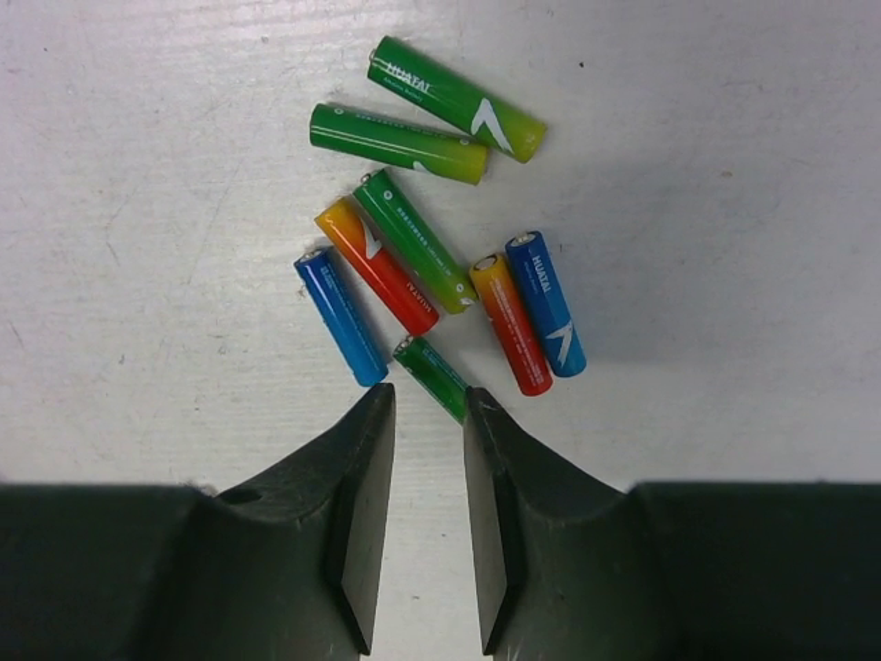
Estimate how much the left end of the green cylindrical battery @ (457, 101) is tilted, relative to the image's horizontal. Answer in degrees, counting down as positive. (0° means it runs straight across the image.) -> -30
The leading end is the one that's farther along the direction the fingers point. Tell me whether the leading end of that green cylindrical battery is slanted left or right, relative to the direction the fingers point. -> Left
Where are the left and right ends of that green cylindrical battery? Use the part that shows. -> (371, 53) and (538, 147)
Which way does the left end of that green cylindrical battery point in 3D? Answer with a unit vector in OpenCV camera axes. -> [-0.88, -0.44, -0.14]
